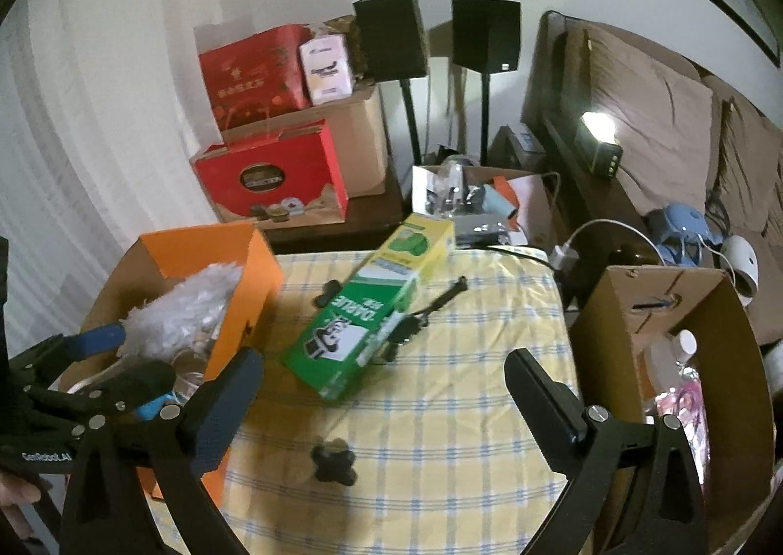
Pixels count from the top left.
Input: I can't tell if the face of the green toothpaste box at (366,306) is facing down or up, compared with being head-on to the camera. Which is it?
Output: up
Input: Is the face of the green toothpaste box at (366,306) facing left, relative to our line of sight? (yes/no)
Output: yes
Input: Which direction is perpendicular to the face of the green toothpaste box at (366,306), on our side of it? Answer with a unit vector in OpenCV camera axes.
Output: x=-0.19, y=-0.66, z=-0.72
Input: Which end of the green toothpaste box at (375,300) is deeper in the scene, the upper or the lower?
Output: upper
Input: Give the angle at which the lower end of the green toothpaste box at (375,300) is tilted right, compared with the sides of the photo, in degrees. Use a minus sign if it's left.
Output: -38
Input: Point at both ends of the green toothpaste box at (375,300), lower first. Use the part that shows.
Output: (308,385) and (441,213)
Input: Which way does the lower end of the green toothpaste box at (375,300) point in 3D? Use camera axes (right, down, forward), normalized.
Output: x=-0.54, y=0.69, z=-0.48
